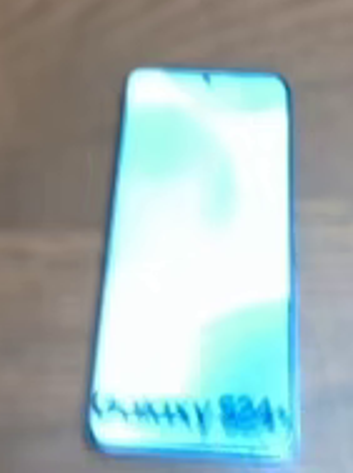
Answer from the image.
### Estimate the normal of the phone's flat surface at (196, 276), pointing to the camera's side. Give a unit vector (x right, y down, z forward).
x=-0.02, y=-0.36, z=-0.93

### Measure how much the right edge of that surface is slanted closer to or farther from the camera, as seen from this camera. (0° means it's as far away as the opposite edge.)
0 degrees

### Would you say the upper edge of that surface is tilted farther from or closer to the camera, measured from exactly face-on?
Farther

